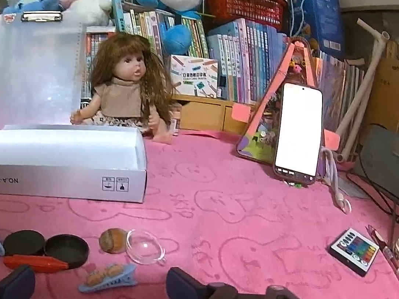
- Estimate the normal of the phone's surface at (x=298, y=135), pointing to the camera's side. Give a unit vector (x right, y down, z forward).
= (-0.18, -0.22, -0.96)
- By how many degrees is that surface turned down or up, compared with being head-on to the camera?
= Up by 16 degrees.
